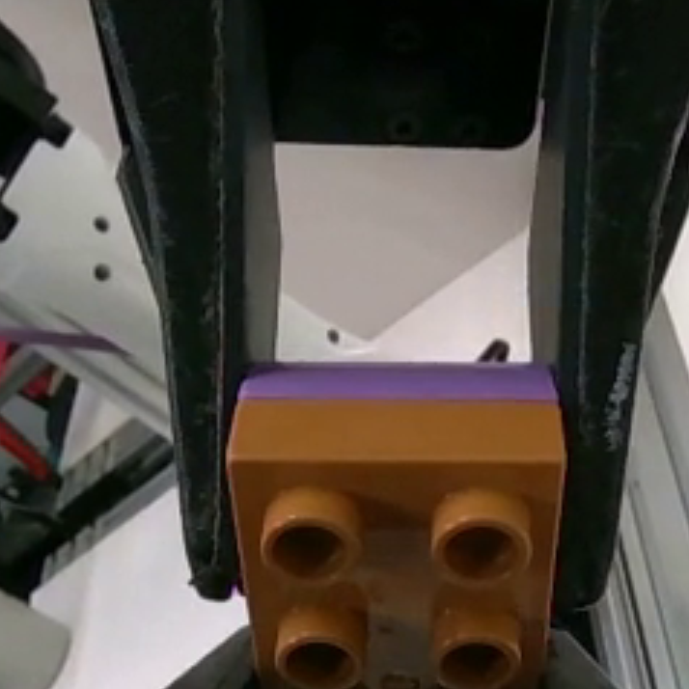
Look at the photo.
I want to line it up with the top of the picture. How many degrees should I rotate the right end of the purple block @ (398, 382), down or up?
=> Turn it 1° up.
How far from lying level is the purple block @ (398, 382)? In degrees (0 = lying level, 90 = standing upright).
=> 41°.
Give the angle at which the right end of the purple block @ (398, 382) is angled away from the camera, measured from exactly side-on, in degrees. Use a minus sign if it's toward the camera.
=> -2
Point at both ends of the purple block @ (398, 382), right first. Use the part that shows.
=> (554, 384) and (241, 380)
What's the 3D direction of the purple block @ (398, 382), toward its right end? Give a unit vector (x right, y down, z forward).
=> (1.00, 0.01, -0.08)
